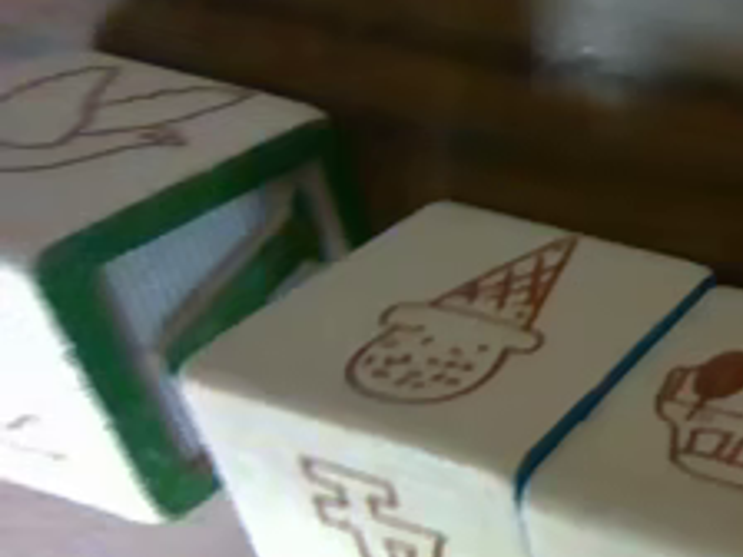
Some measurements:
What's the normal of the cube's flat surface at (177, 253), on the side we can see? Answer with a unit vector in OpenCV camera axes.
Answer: x=0.69, y=0.19, z=-0.70
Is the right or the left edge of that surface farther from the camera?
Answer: the right edge
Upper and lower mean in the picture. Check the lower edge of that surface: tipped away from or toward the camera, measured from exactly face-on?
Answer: away from the camera
